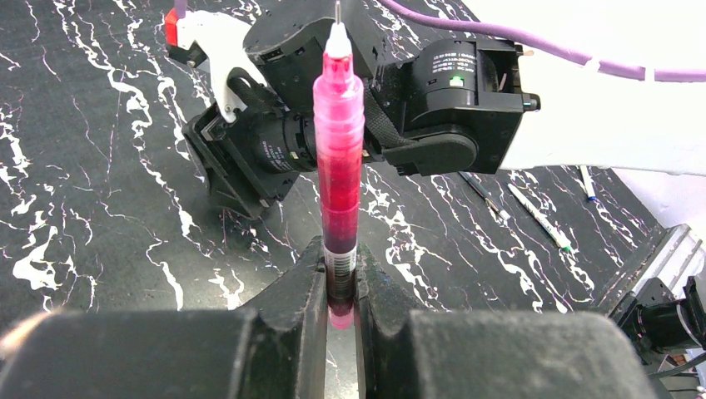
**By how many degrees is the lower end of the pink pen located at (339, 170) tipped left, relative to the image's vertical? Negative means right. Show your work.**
Ends: lower (341, 327); upper (338, 1)
Result: 0

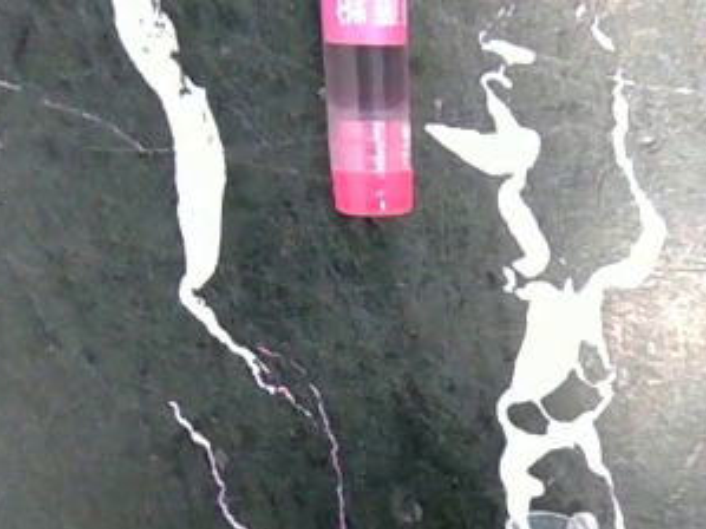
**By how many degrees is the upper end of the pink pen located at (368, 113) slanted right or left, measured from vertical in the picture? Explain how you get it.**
Ends: upper (363, 1); lower (373, 218)
Result: 3° left

